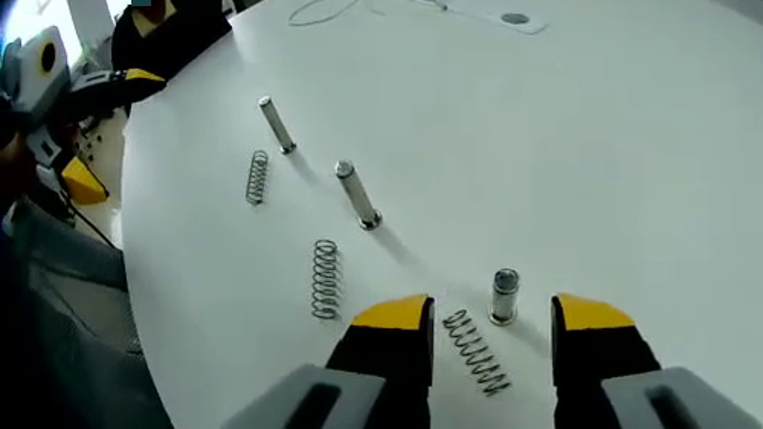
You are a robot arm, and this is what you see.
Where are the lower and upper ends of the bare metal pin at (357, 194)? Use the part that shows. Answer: (374, 228) and (341, 161)
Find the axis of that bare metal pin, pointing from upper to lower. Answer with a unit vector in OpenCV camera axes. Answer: x=0.25, y=0.53, z=0.81
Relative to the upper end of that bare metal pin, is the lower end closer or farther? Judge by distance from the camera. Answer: farther
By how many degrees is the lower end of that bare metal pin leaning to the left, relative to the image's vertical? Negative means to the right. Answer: -26
